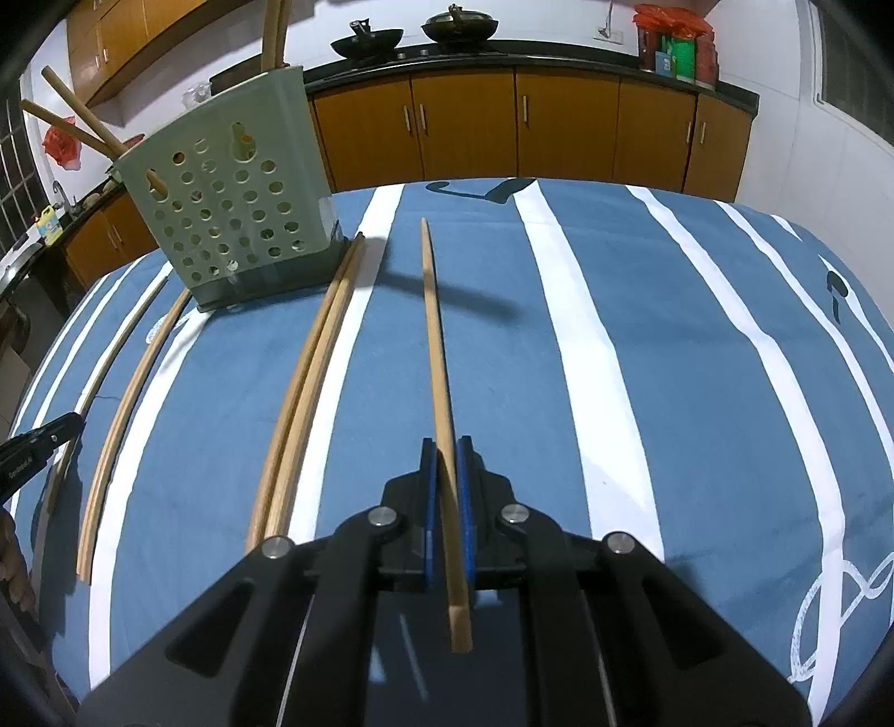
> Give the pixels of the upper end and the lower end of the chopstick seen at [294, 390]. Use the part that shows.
[359, 232] and [251, 553]
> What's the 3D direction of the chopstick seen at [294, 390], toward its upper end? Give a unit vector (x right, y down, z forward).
[0.05, -0.78, 0.62]
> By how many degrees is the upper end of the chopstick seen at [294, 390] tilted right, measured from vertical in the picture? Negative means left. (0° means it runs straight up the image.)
18
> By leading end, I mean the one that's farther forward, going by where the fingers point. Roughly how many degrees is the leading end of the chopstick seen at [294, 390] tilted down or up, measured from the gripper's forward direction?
37° up
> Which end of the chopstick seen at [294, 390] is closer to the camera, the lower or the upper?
lower
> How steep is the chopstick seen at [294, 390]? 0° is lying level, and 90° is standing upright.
1°
